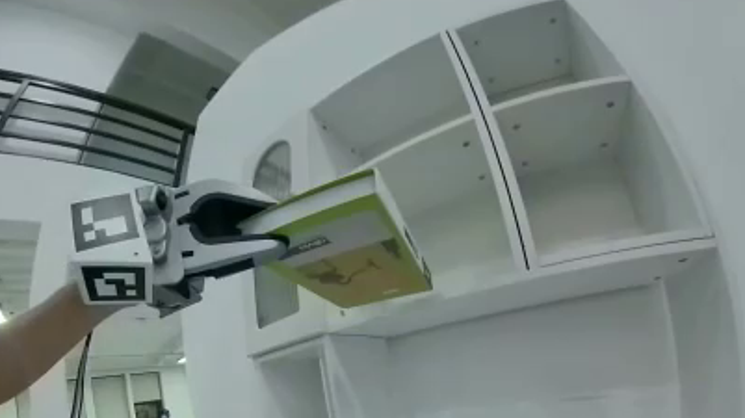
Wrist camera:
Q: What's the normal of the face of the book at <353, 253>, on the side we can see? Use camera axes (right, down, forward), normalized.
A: [0.08, 0.75, -0.66]
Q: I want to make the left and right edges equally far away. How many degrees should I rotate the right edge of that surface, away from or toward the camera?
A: Turn it 7° toward the camera
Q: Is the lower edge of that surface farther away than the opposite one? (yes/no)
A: Yes
